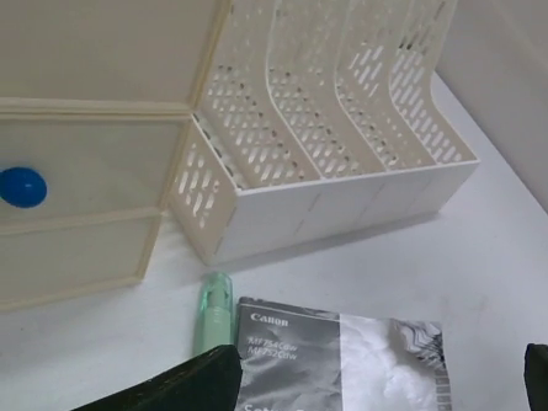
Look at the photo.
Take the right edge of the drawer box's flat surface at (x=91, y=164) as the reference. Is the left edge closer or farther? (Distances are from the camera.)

Closer

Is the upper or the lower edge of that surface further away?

Lower

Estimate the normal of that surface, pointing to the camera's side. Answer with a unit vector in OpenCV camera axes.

(0.44, 0.76, -0.48)

